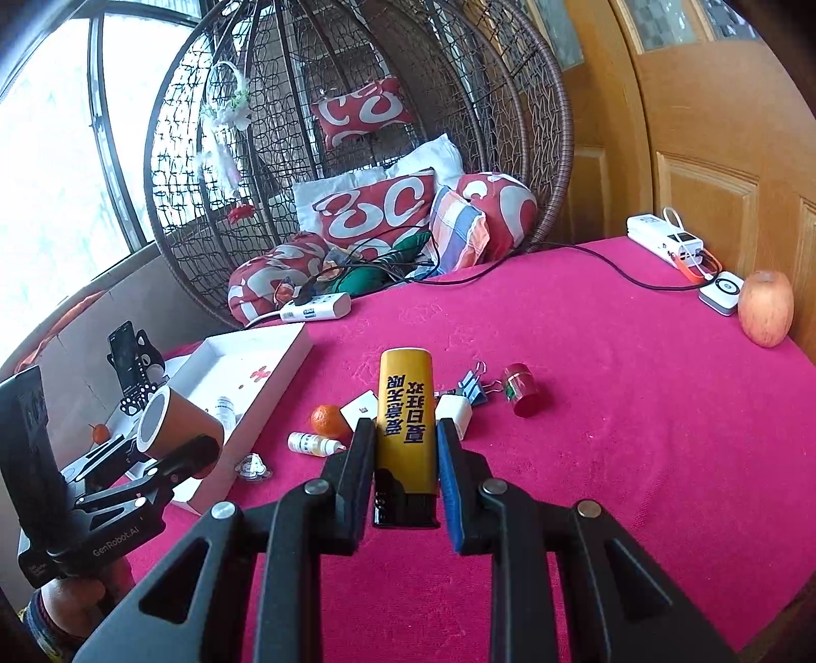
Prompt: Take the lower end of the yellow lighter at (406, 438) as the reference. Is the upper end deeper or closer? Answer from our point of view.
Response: deeper

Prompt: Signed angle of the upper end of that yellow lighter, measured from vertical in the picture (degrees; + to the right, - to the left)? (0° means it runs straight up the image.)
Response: 1

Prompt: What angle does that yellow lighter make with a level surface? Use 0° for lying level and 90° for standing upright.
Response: 14°

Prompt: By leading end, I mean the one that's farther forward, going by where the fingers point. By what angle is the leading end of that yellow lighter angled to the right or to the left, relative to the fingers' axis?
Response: 1° right

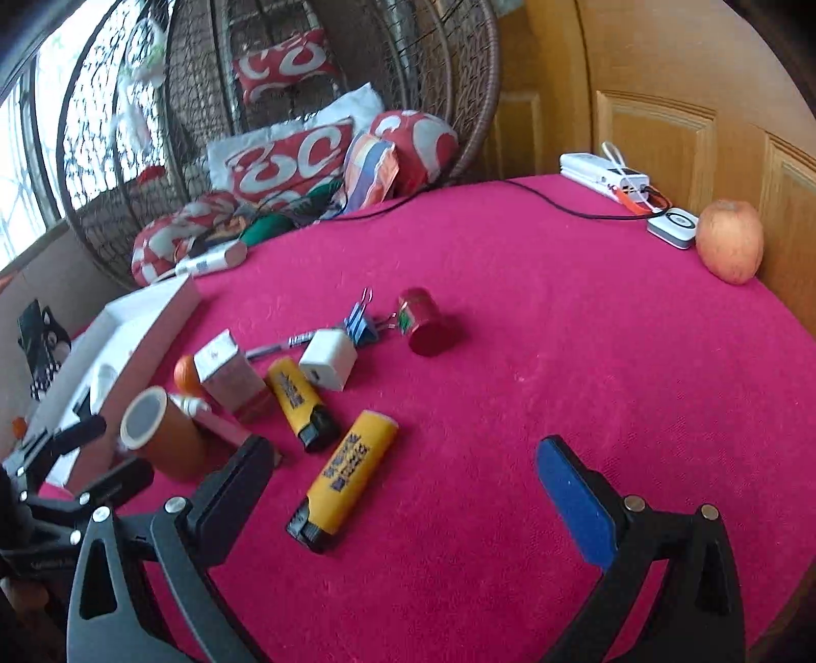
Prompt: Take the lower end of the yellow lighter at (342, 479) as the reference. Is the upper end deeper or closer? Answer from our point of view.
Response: deeper

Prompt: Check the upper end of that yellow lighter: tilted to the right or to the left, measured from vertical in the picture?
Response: right

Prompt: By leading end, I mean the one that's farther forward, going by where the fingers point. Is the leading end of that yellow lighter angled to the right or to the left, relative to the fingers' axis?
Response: right

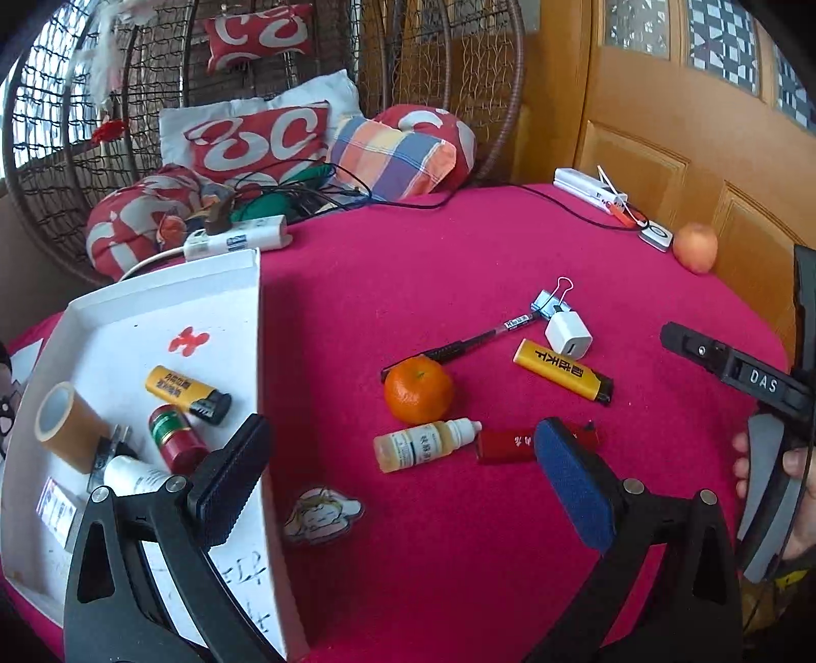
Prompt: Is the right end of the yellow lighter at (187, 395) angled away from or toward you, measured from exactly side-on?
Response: toward

